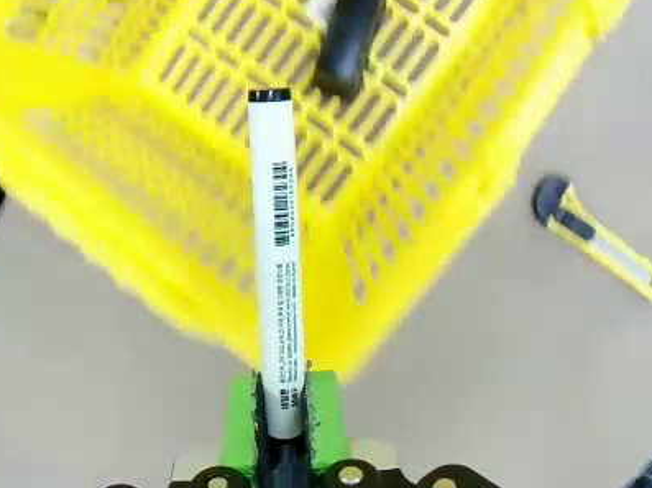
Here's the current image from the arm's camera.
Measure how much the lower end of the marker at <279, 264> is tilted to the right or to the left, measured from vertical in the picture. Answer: Right by 2 deg
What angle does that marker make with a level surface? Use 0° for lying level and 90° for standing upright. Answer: 4 deg
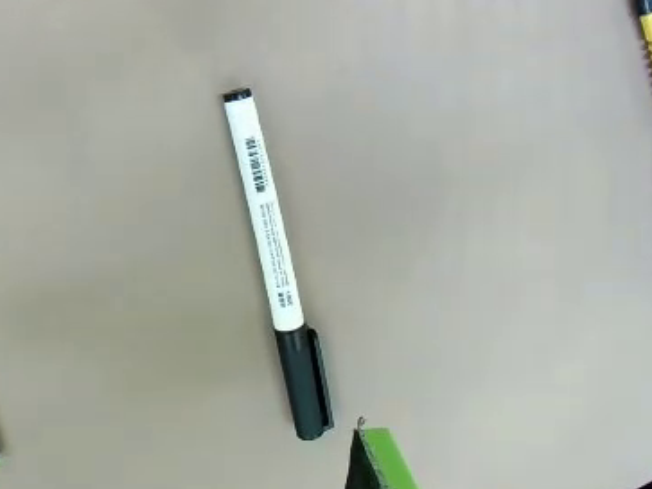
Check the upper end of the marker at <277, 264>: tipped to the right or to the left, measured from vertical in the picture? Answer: Left
